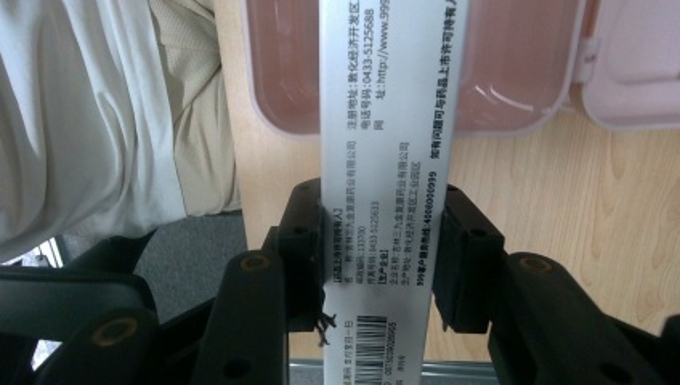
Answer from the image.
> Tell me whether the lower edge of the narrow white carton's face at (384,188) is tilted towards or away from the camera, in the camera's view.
away
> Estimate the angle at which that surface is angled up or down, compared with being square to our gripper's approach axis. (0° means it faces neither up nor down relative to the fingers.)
3 degrees down
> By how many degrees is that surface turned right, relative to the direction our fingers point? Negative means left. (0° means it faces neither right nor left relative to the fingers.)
-2
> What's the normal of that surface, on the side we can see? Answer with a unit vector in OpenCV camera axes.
x=-0.02, y=0.35, z=-0.94
